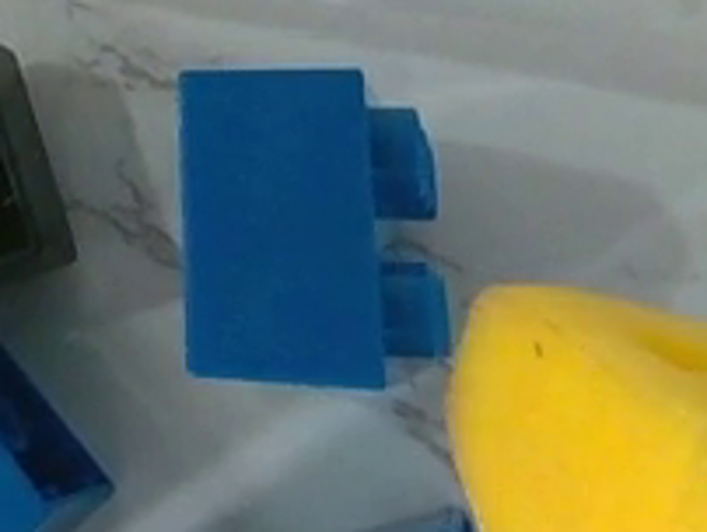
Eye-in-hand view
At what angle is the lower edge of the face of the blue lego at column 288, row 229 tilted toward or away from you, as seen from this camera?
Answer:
3° toward
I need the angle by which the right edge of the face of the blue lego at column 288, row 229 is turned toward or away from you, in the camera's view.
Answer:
6° toward
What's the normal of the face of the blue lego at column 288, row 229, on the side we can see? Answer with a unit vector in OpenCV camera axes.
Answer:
[-0.07, -0.03, -1.00]
